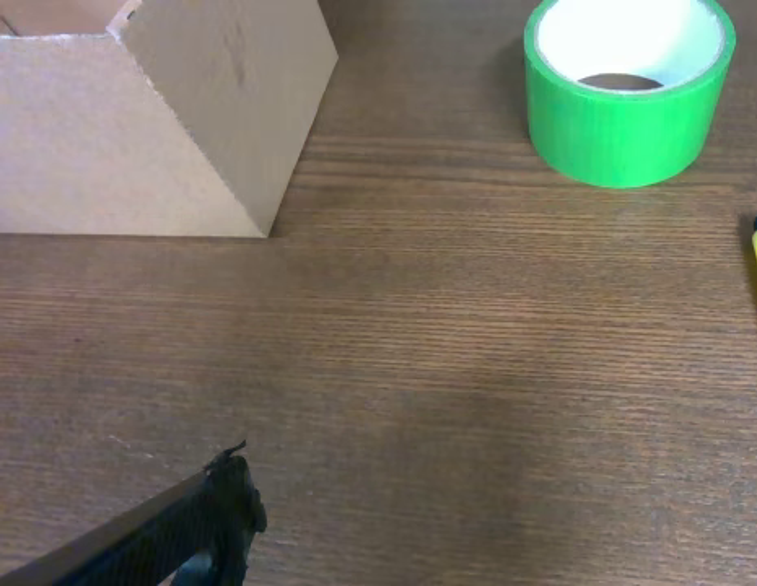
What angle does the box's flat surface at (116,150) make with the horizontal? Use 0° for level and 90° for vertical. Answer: 90 deg
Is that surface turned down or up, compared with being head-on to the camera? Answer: down
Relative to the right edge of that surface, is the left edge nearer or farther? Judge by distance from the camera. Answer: farther
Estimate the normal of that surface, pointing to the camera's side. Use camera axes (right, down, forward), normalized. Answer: [-0.18, 0.86, -0.47]
